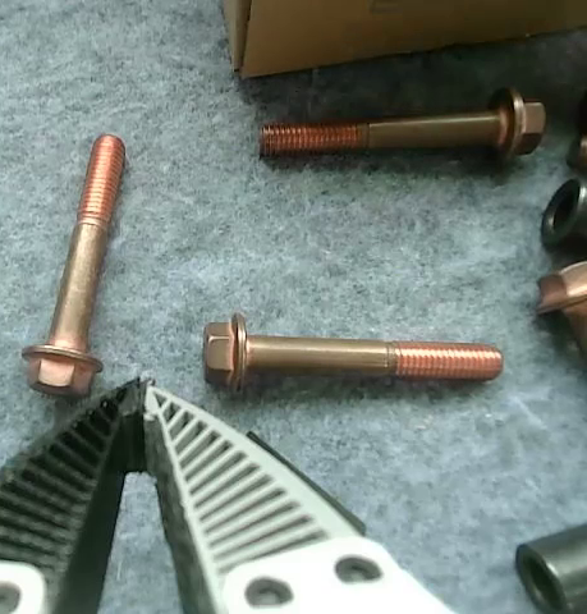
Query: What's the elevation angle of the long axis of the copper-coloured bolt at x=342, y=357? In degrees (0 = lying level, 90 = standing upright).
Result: 6 degrees
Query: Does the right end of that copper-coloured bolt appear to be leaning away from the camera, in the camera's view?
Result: yes
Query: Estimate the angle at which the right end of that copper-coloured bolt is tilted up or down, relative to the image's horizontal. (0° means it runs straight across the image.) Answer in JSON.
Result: {"direction": "down", "degrees": 3}
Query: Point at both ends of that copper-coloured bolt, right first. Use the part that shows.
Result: x=502, y=364 and x=203, y=350
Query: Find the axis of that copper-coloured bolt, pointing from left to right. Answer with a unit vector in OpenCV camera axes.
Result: x=0.97, y=0.05, z=0.25
